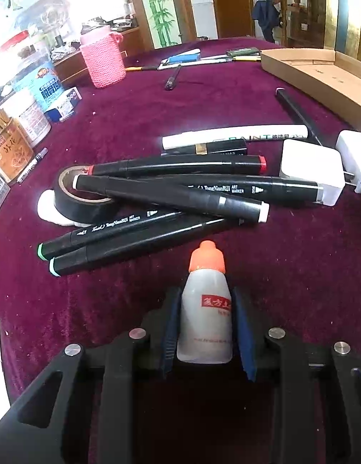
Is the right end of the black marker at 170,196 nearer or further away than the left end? nearer
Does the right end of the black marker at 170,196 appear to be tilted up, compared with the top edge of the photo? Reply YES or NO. NO
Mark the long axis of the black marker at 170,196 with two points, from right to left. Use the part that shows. 267,215 and 73,181
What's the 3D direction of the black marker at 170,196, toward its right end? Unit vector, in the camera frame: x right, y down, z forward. (0.94, 0.21, -0.27)
